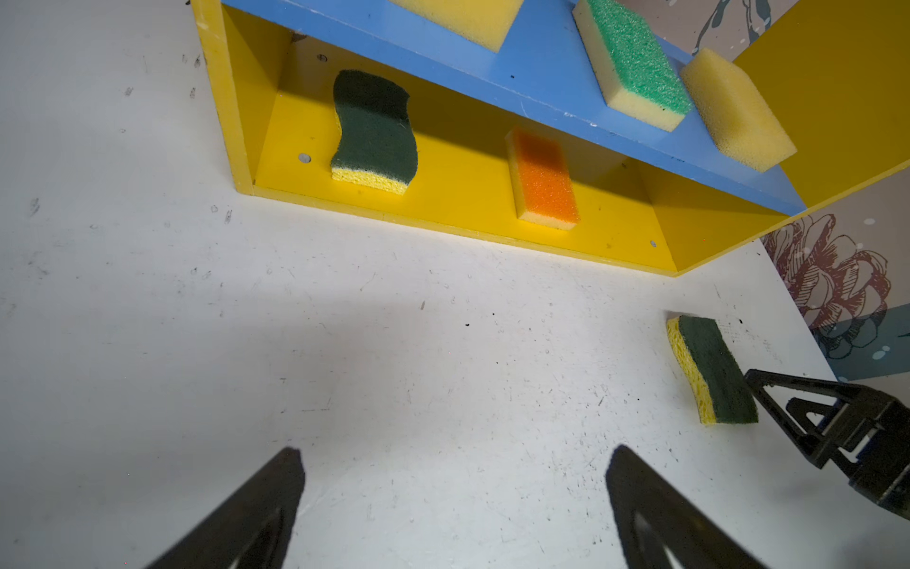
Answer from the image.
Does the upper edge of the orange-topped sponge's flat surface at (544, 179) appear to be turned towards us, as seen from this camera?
No.
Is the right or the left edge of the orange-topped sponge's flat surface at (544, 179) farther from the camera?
The right edge.
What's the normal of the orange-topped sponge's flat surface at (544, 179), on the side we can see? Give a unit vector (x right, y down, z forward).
(0.36, -0.39, -0.85)
